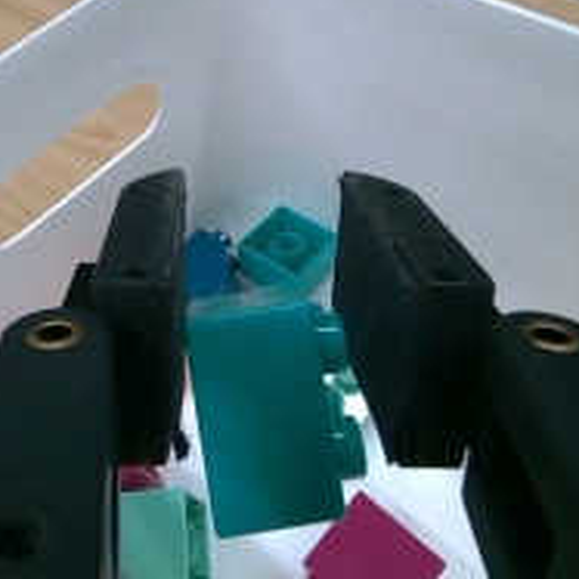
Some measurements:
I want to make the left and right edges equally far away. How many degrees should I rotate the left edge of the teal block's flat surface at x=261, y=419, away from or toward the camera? turn it away from the camera by 3°
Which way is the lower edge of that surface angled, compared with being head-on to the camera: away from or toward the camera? away from the camera
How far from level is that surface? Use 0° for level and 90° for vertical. 38°
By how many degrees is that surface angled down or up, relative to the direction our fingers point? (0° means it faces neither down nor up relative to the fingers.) up by 19°
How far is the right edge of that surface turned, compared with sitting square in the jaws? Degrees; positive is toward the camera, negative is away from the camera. 2
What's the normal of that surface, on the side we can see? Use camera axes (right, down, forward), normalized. (0.10, 0.10, -0.99)
